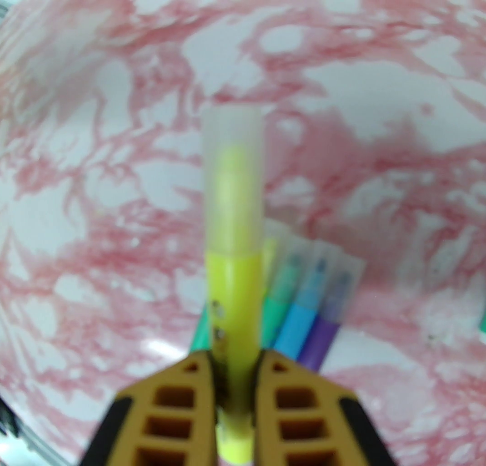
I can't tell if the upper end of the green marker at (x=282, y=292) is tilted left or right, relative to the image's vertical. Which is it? right
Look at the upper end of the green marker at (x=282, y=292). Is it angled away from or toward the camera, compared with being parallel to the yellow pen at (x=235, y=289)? away
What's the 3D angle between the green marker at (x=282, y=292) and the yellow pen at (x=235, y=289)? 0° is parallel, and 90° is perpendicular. 21 degrees
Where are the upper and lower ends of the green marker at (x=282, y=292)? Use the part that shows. (x=300, y=237) and (x=263, y=347)
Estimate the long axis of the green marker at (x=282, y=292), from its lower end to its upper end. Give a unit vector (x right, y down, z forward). [0.29, -0.96, -0.01]
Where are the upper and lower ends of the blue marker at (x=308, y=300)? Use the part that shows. (x=331, y=244) and (x=282, y=355)
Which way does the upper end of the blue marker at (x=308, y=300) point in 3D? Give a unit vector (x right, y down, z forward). [0.37, -0.93, -0.03]
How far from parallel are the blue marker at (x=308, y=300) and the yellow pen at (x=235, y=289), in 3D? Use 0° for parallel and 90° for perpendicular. 24 degrees
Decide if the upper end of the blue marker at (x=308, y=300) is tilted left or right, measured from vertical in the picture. right
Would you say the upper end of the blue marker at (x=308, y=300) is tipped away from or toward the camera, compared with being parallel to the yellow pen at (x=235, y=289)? away
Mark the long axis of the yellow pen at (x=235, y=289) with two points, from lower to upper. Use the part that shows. (x=235, y=464) and (x=236, y=105)
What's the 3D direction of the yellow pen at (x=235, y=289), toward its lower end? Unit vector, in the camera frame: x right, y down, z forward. [-0.01, 0.97, 0.24]
